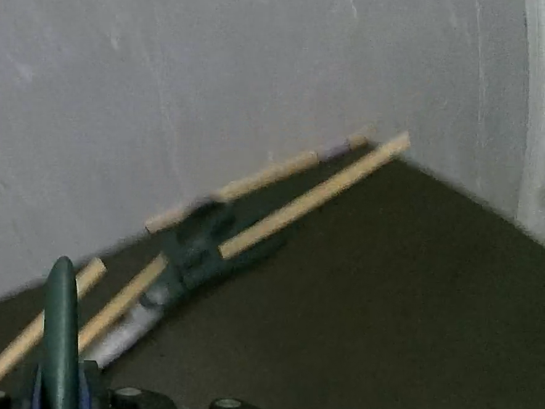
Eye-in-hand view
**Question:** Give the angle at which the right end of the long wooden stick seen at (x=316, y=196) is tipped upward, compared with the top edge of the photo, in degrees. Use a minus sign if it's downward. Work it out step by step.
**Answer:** Ends: right (x=409, y=137); left (x=220, y=254)
Result: 32

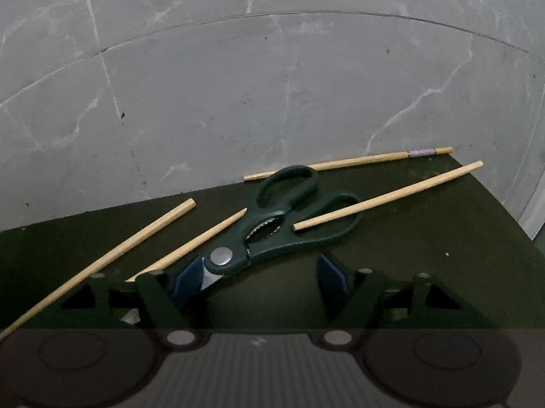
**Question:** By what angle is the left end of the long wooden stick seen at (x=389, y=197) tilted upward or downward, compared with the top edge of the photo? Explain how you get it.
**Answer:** Ends: left (x=293, y=227); right (x=482, y=162)
Result: 19° downward

